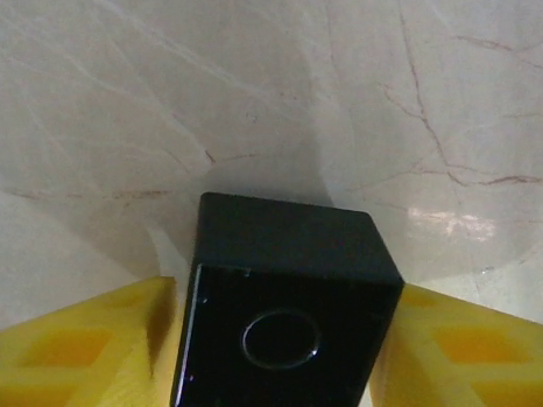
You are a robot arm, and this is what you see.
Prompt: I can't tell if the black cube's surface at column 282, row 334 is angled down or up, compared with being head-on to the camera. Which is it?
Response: down

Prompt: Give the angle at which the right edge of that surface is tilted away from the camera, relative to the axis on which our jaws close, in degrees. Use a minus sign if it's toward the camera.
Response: 2

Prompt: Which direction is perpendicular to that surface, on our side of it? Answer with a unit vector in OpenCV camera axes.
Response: [0.05, 0.48, -0.88]

